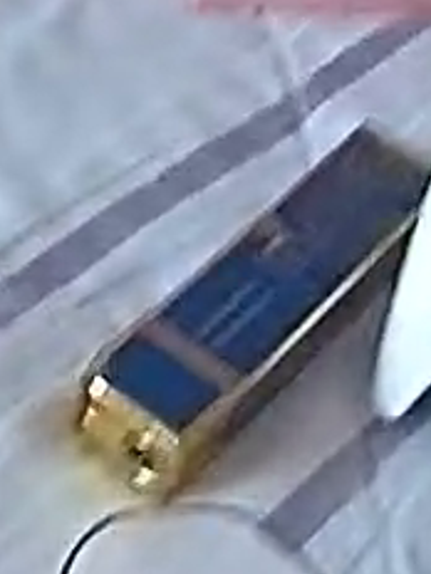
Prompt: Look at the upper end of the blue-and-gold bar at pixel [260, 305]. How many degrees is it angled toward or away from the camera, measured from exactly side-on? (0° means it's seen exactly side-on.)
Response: 39° away

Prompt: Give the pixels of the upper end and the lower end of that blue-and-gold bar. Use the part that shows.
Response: [411, 144] and [105, 462]

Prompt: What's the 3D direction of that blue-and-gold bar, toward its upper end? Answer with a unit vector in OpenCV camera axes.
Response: x=0.56, y=-0.56, z=0.61

